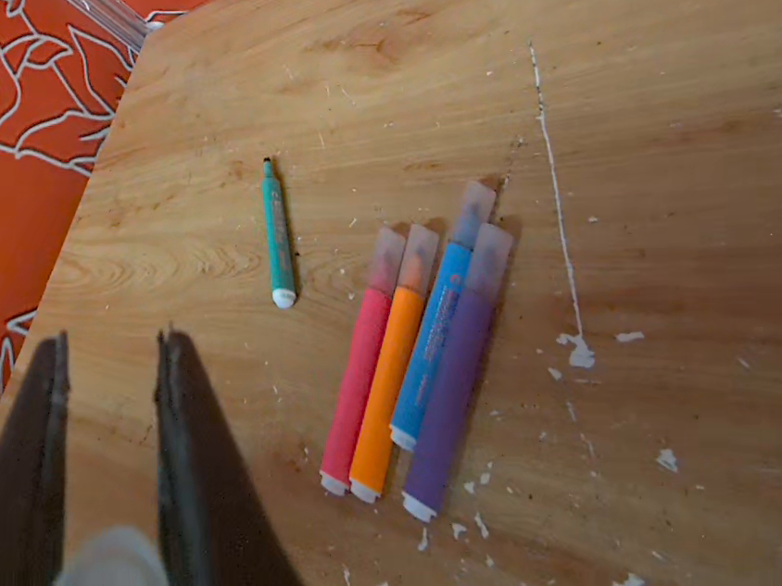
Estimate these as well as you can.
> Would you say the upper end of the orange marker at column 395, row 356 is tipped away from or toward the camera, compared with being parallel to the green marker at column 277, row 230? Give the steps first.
Ends: upper column 427, row 228; lower column 359, row 498
Axis, lower to upper (right, down, forward): (0.32, -0.92, 0.24)
Other ends: upper column 268, row 157; lower column 287, row 308
Other axis, lower to upper: (-0.18, -0.82, 0.54)
Result: toward
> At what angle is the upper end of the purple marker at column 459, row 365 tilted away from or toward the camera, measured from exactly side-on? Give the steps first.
Ends: upper column 496, row 226; lower column 418, row 519
Axis, lower to upper (right, down, forward): (0.37, -0.91, 0.19)
Result: 9 degrees away
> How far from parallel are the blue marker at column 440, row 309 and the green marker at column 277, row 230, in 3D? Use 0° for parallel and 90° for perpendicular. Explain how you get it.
Ends: upper column 480, row 183; lower column 398, row 445
Axis, lower to upper (right, down, forward): (0.39, -0.90, 0.19)
Other ends: upper column 268, row 157; lower column 287, row 308
Other axis, lower to upper: (-0.18, -0.82, 0.54)
Result: 39 degrees
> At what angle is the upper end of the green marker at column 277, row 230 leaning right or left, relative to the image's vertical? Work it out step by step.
Ends: upper column 268, row 157; lower column 287, row 308
Result: 7 degrees left
